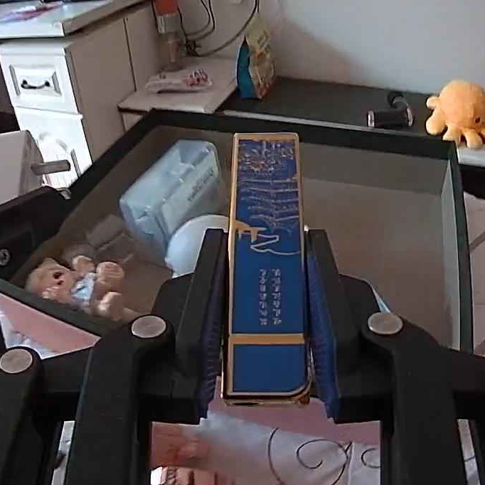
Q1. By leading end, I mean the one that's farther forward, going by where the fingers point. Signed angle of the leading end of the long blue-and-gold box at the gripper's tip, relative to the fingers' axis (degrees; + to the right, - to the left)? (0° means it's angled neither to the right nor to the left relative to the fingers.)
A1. 1

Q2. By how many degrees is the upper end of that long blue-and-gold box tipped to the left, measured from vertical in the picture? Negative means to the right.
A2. -1

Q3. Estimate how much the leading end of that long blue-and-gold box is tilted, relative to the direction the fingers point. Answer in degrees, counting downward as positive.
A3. -28

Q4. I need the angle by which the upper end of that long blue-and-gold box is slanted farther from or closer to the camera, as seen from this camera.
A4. 33° farther

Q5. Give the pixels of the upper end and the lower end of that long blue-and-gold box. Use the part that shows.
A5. (268, 133) and (265, 402)

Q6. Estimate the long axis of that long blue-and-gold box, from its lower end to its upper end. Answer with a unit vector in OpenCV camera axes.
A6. (0.05, -0.84, 0.54)

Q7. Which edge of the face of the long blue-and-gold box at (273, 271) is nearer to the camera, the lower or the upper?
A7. lower

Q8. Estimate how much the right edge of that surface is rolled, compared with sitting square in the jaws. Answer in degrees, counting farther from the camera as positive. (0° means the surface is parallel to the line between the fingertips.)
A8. 0

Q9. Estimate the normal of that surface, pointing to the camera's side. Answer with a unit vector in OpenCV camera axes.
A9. (-0.02, -0.55, -0.84)

